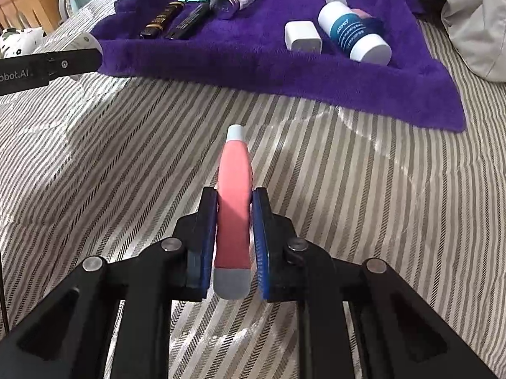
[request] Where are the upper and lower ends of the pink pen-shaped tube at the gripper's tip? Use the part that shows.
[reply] [236, 124] and [231, 299]
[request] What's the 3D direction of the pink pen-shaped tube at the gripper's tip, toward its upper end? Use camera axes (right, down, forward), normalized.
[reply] x=0.00, y=-0.93, z=0.36
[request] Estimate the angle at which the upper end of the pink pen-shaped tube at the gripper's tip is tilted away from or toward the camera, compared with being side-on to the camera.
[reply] away by 18°
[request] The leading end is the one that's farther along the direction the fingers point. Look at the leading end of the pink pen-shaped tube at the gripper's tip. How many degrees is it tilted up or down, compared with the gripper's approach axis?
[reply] up by 41°
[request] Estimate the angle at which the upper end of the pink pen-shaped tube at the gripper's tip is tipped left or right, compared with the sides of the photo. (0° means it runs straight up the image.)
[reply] right by 2°
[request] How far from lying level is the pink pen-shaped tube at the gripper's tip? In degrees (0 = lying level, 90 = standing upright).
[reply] 2°
